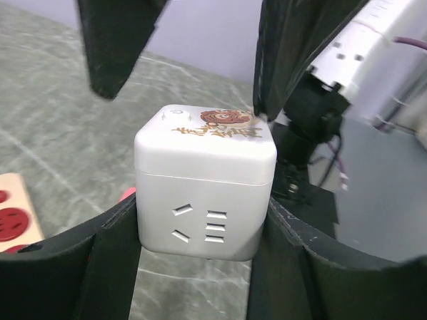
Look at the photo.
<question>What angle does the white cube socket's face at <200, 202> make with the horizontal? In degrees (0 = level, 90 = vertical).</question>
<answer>73°</answer>
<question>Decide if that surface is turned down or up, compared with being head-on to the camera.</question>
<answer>down</answer>
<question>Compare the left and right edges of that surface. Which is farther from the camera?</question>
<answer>left</answer>
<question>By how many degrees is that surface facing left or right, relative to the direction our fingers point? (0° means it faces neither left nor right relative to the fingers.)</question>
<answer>left by 4°</answer>
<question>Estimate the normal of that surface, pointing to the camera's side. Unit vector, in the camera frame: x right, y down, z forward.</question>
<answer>[-0.08, 0.39, -0.92]</answer>
